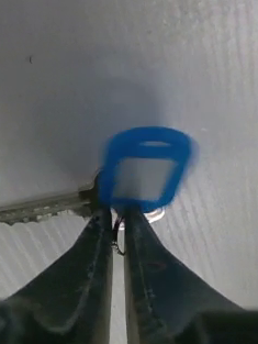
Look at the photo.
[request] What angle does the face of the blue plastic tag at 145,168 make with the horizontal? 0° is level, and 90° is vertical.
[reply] 1 deg.
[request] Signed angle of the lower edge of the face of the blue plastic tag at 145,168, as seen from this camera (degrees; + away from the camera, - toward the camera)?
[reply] 36
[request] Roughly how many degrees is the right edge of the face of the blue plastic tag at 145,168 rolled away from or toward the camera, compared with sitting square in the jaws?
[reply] 3 deg away from the camera.
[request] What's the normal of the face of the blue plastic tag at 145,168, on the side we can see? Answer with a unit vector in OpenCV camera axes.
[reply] [0.06, 0.59, -0.81]
